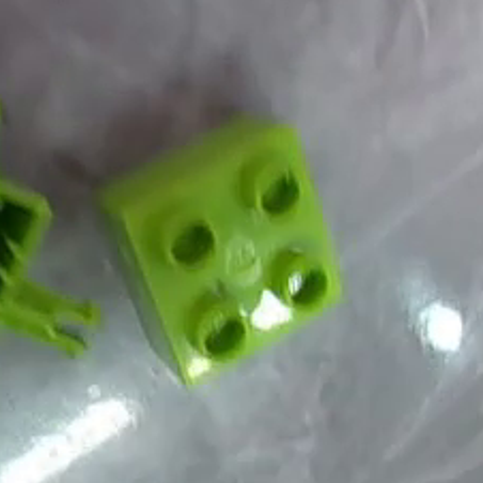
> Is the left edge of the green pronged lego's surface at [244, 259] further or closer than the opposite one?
Closer.
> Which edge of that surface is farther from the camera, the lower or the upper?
Lower.
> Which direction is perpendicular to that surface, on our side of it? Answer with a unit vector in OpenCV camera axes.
x=0.37, y=0.19, z=-0.91
